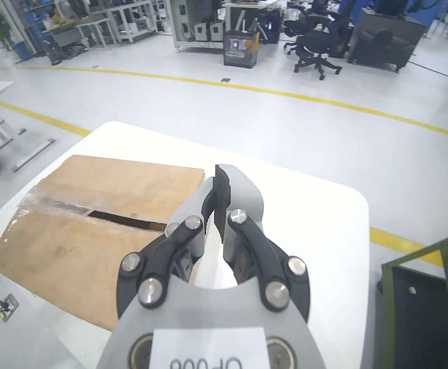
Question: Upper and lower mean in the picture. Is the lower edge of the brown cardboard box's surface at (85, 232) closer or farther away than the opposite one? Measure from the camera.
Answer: closer

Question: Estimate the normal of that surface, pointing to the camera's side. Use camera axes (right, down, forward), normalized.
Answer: (-0.05, -0.57, -0.82)

